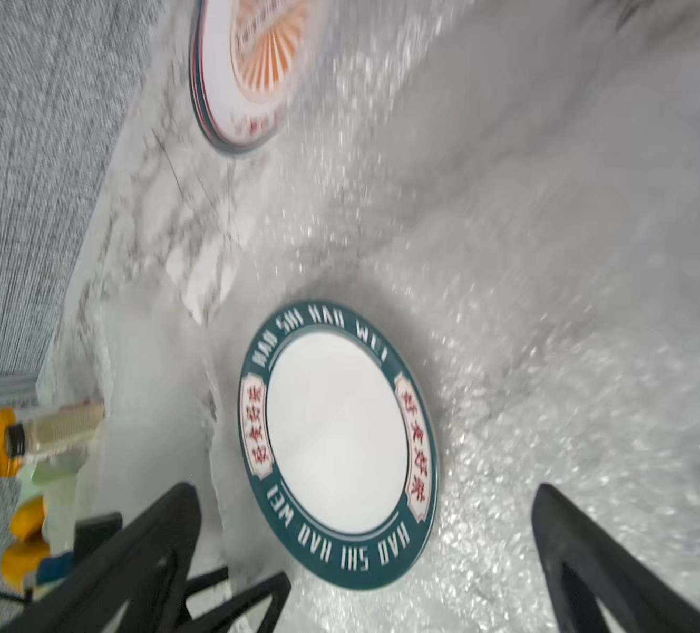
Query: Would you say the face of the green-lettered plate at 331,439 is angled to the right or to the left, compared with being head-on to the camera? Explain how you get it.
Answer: Normal (right, down, forward): x=-0.63, y=0.04, z=-0.77
Result: left
